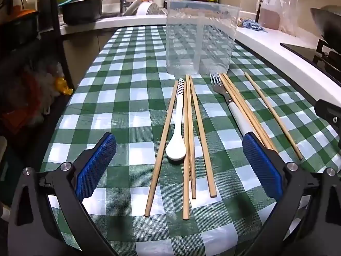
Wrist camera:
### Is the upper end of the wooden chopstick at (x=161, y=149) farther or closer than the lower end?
Farther.

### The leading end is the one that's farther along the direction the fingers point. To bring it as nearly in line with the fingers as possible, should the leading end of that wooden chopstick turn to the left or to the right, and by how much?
Turn it 7 deg left.

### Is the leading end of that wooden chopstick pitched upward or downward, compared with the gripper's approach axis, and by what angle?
18 deg up.

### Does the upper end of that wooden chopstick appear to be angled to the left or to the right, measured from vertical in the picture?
Right.

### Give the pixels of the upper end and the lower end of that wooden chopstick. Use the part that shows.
(x=177, y=80) and (x=146, y=216)

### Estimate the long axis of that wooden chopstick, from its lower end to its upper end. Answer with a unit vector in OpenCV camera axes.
[0.15, -0.73, 0.66]

